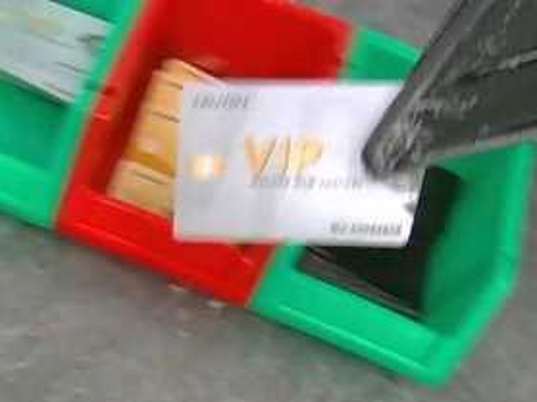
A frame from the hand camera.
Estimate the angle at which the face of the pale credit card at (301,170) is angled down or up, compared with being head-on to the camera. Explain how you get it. Normal (right, down, forward): x=0.04, y=0.13, z=-0.99
Result: 5 deg down
